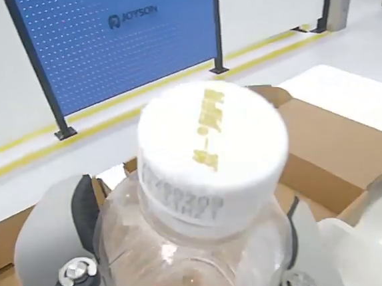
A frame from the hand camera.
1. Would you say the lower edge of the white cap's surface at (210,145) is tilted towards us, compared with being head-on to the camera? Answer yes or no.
yes
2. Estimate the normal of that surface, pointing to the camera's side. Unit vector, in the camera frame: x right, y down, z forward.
(0.04, -0.64, -0.76)
